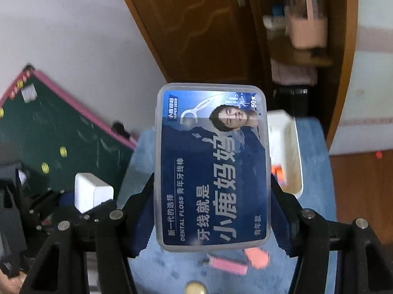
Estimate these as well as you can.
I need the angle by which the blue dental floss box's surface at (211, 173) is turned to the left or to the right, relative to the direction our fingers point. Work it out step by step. Normal (right, down, forward): [0.00, -0.08, -1.00]
Fingers: [0.08, -0.36, 0.93]
Result: Right by 5°.
